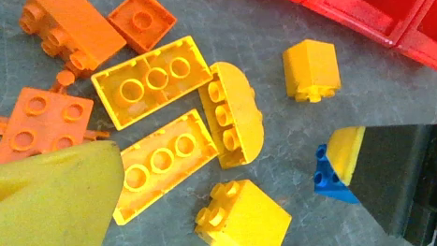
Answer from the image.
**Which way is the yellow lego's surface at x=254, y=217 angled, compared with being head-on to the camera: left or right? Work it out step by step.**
Normal (right, down, forward): (0.49, -0.18, -0.85)
Result: Right

